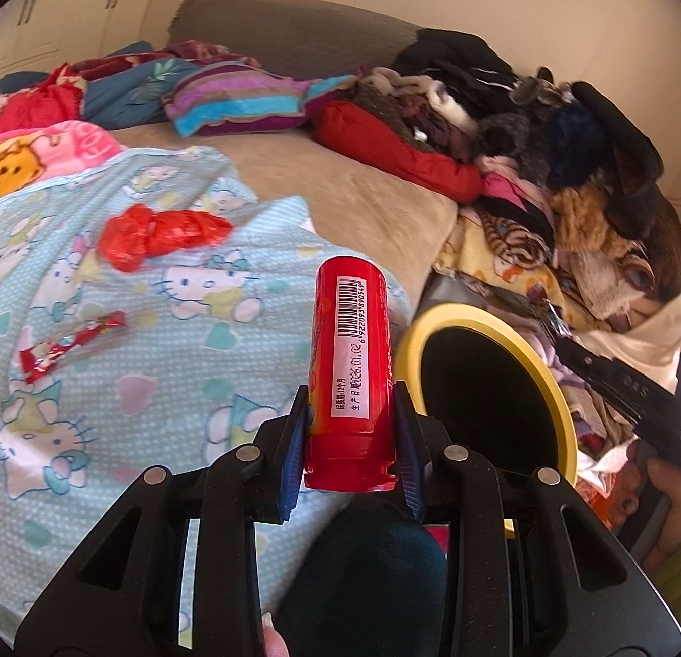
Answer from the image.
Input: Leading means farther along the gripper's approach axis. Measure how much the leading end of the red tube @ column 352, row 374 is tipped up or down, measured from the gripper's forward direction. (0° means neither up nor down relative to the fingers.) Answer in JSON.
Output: {"direction": "up", "degrees": 46}
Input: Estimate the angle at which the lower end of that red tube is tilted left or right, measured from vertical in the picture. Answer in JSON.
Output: {"direction": "none", "degrees": 0}
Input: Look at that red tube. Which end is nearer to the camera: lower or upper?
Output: Lower
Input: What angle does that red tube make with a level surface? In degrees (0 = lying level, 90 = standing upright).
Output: 15 degrees
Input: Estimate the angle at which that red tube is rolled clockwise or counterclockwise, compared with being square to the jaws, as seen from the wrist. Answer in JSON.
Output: {"direction": "clockwise", "degrees": 1}
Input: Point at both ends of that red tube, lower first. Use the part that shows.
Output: column 351, row 492 and column 352, row 256
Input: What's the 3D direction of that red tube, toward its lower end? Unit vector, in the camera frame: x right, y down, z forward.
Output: [-0.02, 0.89, -0.46]
